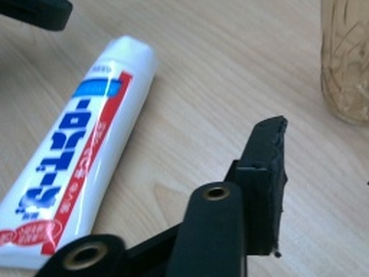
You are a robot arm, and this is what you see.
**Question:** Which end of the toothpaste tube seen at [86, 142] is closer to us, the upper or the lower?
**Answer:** lower

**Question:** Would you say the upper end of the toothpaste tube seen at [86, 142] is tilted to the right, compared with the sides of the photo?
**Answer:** yes

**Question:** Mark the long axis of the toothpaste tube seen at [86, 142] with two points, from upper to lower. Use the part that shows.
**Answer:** [139, 41] and [18, 268]

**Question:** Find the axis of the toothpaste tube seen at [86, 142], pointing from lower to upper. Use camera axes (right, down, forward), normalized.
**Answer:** (0.29, -0.88, 0.37)

